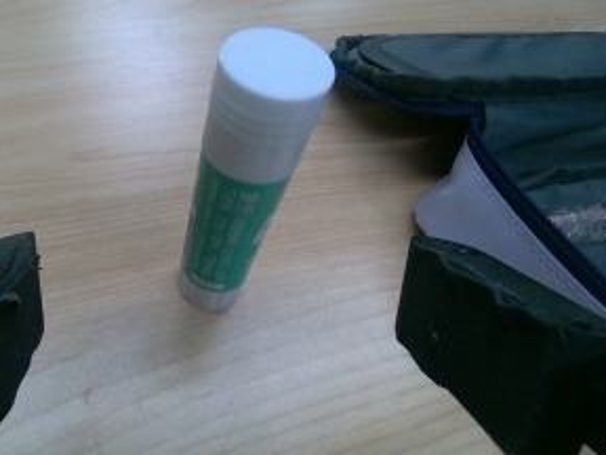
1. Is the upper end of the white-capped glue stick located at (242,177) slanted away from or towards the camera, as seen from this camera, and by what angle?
towards the camera by 49 degrees
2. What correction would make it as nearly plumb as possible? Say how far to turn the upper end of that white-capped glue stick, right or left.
0 degrees
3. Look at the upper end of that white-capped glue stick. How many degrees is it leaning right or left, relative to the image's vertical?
right by 17 degrees
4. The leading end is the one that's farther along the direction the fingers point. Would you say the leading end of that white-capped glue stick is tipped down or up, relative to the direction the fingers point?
down
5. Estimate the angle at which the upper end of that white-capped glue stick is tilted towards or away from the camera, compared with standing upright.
away from the camera by 2 degrees
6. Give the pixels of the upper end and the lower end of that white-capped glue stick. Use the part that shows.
(287,31) and (202,307)
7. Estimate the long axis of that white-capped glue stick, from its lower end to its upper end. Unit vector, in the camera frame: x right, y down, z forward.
x=0.31, y=-0.61, z=-0.73
